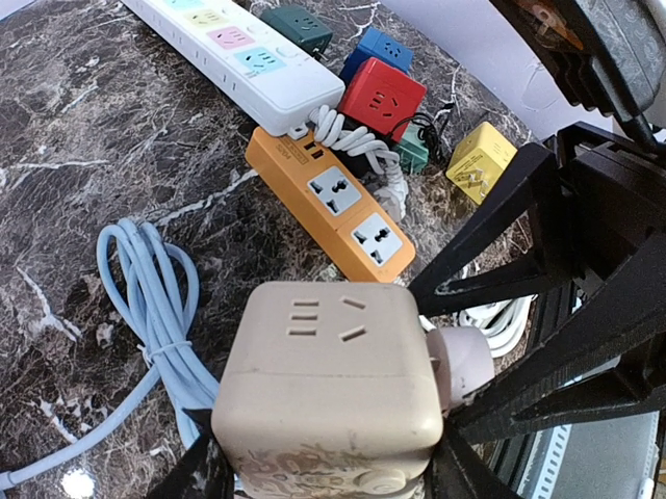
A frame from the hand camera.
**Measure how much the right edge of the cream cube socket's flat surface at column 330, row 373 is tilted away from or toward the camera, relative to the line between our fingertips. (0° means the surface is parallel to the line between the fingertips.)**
1° away from the camera

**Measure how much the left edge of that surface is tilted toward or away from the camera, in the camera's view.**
0°

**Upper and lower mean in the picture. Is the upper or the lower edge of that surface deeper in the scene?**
the upper edge

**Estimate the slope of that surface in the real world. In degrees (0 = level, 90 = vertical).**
43°

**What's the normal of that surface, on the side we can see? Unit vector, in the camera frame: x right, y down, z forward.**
[0.00, -0.86, -0.50]

